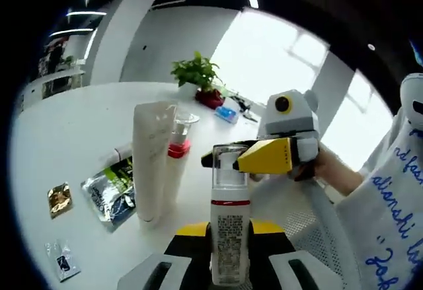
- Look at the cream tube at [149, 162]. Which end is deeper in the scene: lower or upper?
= The lower end.
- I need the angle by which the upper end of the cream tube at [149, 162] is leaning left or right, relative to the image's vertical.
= Right by 3 degrees.
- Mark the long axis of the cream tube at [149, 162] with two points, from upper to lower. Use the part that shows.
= [158, 100] and [151, 225]
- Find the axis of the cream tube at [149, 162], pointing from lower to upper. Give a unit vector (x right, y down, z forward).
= [0.30, -0.86, -0.41]
